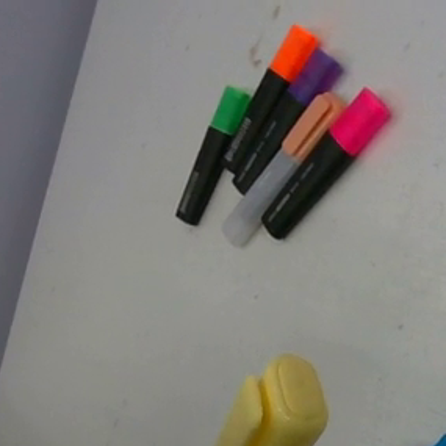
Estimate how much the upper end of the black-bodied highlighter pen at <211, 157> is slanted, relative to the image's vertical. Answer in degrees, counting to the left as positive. -23
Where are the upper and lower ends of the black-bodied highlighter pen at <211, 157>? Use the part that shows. <240, 89> and <184, 221>
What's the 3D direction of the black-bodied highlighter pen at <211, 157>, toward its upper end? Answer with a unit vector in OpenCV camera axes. x=0.41, y=-0.90, z=-0.10
